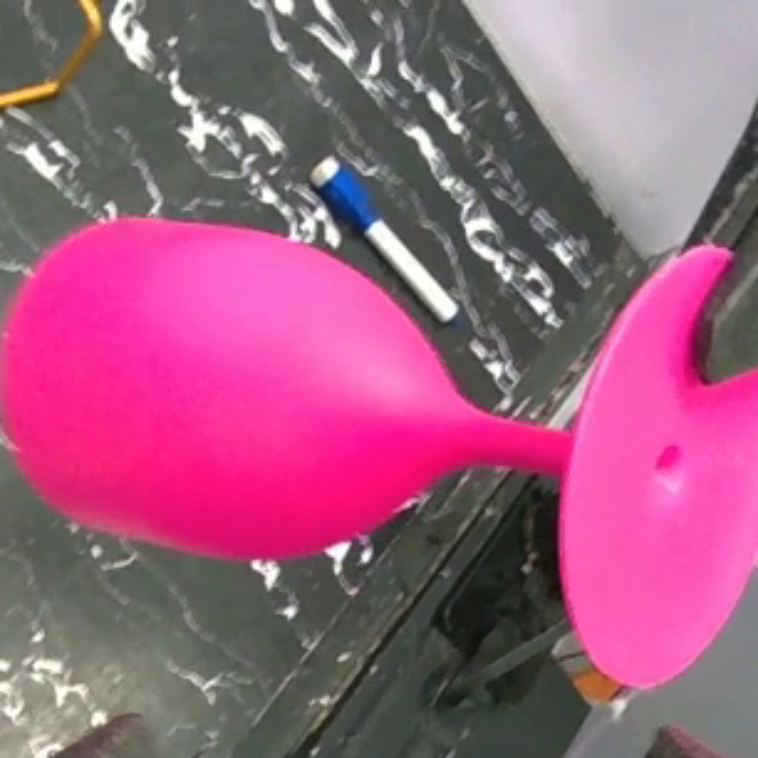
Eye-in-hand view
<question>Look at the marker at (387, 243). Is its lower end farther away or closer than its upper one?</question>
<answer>Farther away</answer>
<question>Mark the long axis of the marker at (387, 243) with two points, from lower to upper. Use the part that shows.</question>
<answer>(453, 319) and (317, 165)</answer>
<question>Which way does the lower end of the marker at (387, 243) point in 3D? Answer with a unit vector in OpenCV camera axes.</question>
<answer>(0.66, 0.67, 0.34)</answer>
